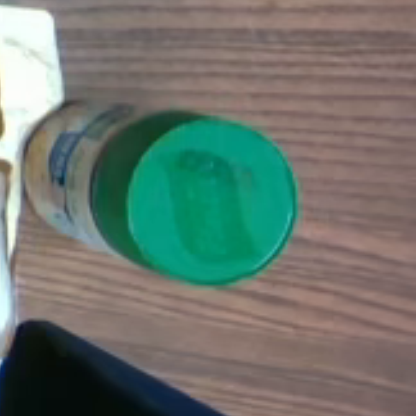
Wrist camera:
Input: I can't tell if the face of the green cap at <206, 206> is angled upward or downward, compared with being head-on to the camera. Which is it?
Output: down
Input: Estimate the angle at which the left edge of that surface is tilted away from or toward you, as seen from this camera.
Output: 36 degrees toward
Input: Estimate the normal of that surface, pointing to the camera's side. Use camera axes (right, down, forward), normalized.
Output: x=0.57, y=0.16, z=-0.80
